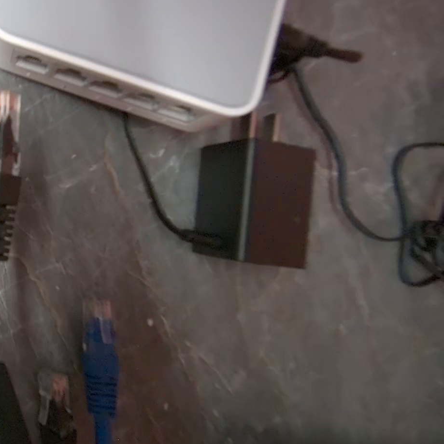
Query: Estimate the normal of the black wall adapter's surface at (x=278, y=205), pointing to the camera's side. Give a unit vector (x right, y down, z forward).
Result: x=0.71, y=0.03, z=-0.71
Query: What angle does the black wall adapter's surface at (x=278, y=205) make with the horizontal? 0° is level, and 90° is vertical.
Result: 2 deg
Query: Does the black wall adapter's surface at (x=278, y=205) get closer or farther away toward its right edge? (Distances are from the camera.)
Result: farther away
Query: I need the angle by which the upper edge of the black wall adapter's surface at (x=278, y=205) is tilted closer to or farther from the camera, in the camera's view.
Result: 0 deg
